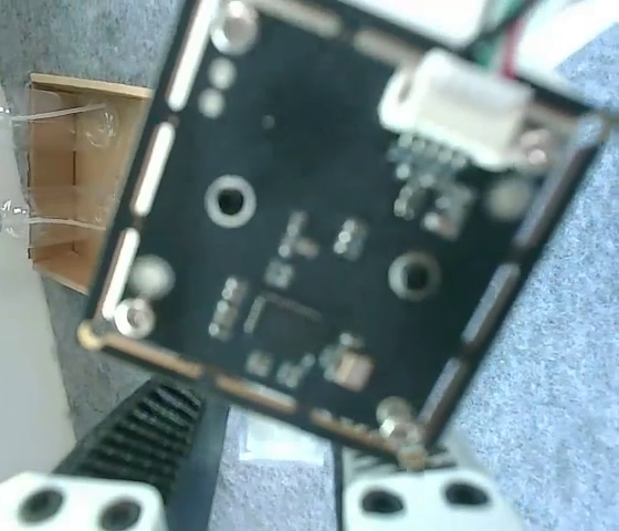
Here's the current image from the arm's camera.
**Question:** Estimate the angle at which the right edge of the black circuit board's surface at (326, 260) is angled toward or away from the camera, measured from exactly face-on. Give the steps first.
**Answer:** Normal (right, down, forward): (-0.04, 0.28, -0.96)
Result: 0 degrees.

